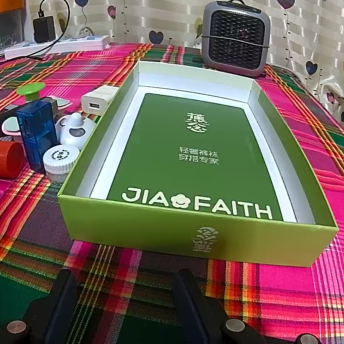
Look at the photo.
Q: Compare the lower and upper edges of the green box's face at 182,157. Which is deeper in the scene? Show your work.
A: Normal (right, down, forward): [0.10, -0.78, -0.62]
Result: the upper edge
